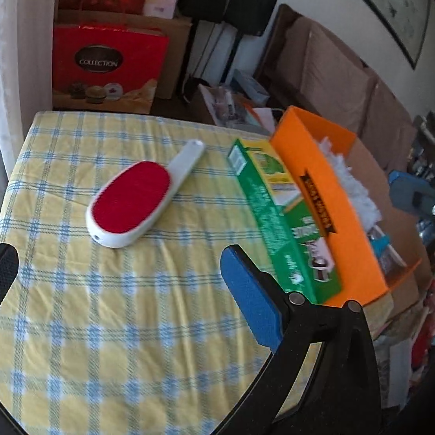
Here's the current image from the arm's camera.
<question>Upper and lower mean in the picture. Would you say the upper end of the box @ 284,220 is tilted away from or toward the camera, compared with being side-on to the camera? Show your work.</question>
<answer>Ends: upper 241,137; lower 313,307
Axis, lower to upper (right, down, forward): x=-0.29, y=-0.85, z=0.44
Result: away from the camera</answer>
